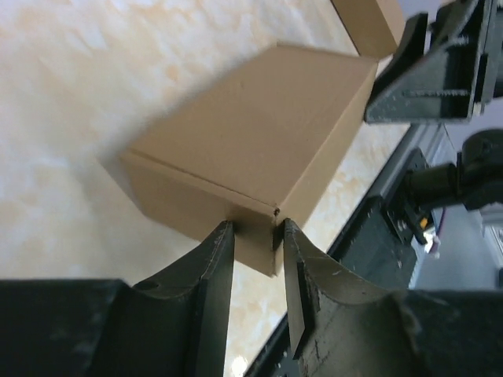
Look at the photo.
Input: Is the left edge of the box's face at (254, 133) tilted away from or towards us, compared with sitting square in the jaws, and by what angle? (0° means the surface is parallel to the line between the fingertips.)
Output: 0°
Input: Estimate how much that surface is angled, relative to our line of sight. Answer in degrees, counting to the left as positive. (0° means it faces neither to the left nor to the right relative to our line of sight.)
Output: 1
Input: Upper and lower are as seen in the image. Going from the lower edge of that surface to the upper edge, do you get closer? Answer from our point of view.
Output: nope
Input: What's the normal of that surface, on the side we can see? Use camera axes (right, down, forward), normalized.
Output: x=-0.02, y=-0.72, z=-0.69
